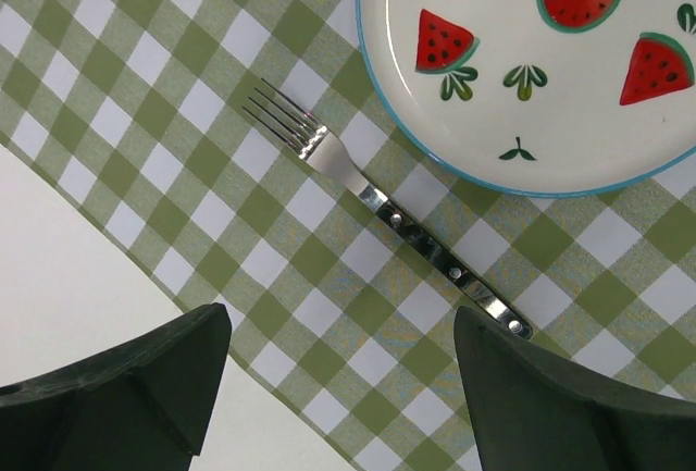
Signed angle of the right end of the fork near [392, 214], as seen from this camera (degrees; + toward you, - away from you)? 7
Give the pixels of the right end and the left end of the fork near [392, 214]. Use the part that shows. [530, 337] and [252, 91]
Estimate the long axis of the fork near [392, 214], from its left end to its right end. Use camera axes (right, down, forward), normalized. x=0.74, y=0.66, z=-0.15
